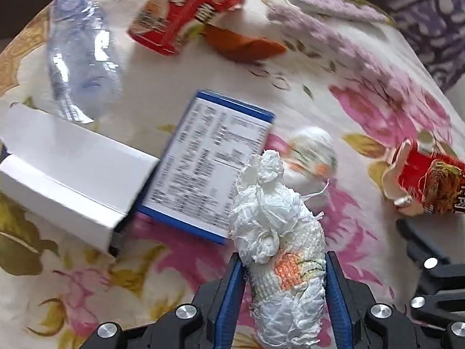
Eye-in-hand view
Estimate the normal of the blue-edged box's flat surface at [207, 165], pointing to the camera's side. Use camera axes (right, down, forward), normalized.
x=0.07, y=-0.34, z=-0.94

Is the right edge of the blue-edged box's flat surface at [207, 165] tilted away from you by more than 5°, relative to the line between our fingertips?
Yes.

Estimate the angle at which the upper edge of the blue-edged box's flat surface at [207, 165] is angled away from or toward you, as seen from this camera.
Away by 22°.

